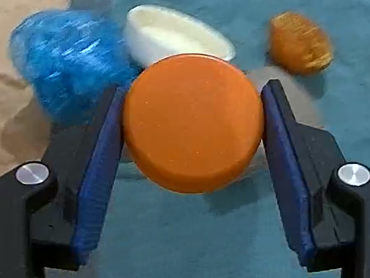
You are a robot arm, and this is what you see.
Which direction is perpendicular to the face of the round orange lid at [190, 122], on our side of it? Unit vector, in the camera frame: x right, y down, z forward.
(0.02, -0.23, -0.97)

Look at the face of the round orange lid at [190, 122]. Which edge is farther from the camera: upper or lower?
upper

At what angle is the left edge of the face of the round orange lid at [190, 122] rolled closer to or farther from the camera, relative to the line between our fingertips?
1° closer

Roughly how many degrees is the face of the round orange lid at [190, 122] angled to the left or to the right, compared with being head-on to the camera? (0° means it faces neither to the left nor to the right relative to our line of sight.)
2° right

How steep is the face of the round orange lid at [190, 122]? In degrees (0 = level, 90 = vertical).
18°

